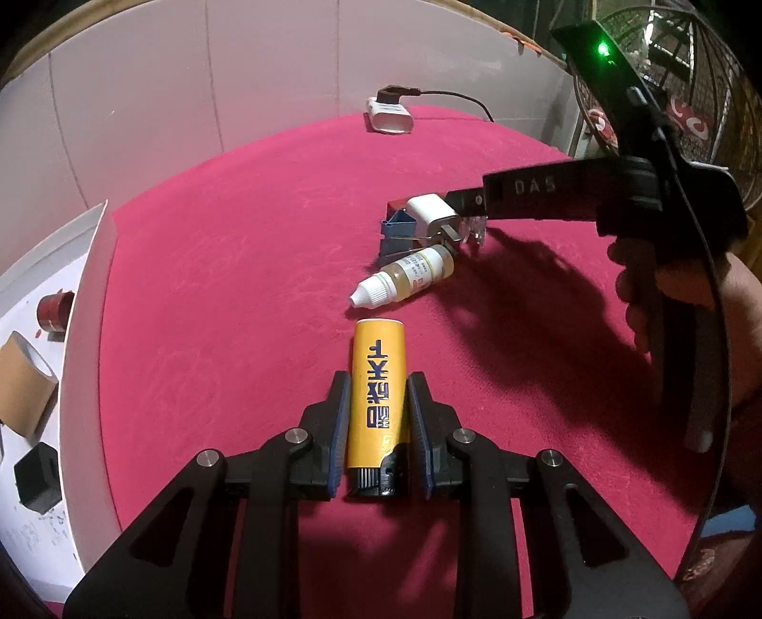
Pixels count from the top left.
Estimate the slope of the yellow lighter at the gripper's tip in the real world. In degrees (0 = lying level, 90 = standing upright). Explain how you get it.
Ends: upper (x=376, y=319); lower (x=377, y=496)
Axis, lower to upper (right, down, forward): x=-0.01, y=-0.83, z=0.55
Up: x=0.06, y=-0.62, z=-0.79
Result: 4 deg
